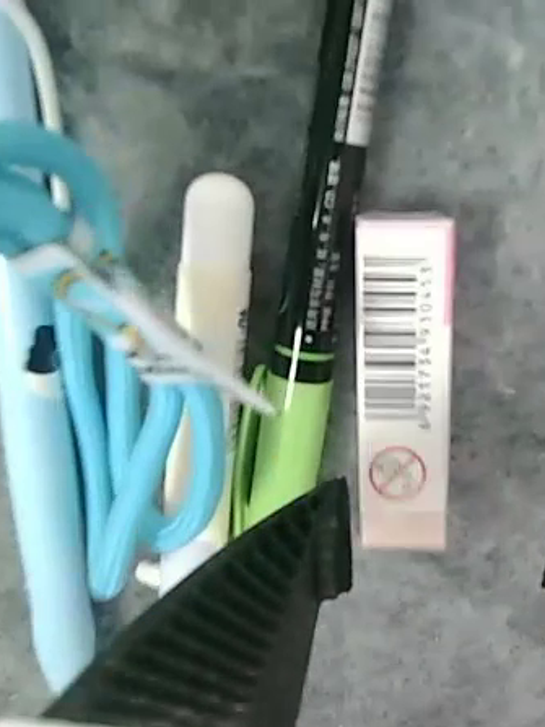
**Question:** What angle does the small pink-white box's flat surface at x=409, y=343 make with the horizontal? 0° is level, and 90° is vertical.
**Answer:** 3°

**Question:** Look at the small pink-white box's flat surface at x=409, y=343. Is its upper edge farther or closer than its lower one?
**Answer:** Closer

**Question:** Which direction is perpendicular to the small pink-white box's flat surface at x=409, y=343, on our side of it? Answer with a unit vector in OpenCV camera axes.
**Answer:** x=-0.09, y=0.28, z=-0.96

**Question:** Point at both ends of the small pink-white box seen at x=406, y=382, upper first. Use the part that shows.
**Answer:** x=407, y=214 and x=405, y=550

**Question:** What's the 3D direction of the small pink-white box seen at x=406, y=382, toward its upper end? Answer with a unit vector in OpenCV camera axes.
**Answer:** x=-0.05, y=-0.96, z=-0.26

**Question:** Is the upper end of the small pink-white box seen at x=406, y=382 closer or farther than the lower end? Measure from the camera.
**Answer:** Closer

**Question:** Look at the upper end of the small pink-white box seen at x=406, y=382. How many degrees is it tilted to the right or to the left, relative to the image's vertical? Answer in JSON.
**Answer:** {"direction": "none", "degrees": 0}

